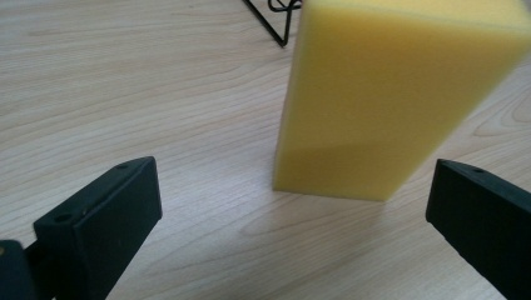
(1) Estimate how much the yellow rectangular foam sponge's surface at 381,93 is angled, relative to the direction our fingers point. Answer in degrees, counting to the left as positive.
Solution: 7
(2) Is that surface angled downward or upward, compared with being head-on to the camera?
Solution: down
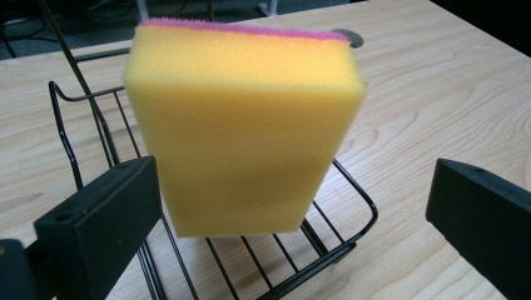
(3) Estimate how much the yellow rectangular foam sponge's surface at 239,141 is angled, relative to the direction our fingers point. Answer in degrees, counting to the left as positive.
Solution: -7
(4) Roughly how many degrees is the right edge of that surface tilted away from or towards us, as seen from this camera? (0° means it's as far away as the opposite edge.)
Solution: away by 3 degrees
